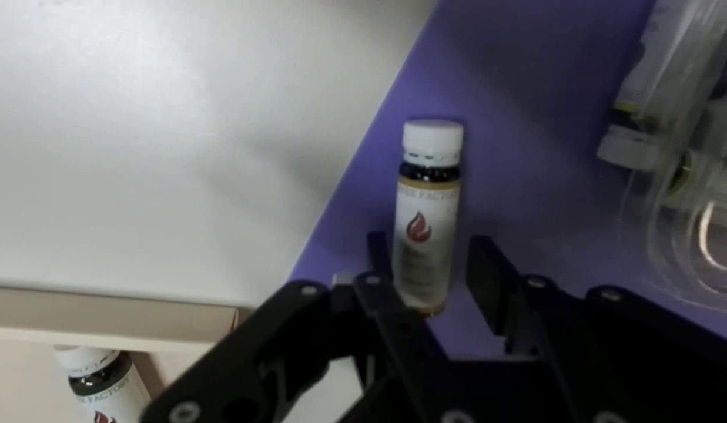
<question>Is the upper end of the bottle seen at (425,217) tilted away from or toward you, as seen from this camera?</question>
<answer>toward</answer>
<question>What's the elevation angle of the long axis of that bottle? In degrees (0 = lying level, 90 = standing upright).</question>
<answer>5°</answer>
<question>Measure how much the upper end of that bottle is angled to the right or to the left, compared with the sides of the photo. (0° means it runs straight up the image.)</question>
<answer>right by 4°</answer>
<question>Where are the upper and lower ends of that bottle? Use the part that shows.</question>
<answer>(433,120) and (418,313)</answer>
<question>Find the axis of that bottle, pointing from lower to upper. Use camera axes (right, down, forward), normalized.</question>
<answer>[0.03, -0.96, -0.28]</answer>
